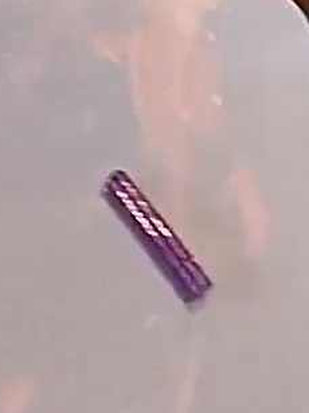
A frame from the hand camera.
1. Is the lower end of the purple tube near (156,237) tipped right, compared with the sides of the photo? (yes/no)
Yes
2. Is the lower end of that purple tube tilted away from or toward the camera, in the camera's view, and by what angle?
Toward by 16°
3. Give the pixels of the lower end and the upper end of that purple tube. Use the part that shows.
(204,299) and (107,176)
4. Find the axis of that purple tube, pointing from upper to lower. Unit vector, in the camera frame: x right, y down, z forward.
x=0.63, y=0.72, z=-0.30
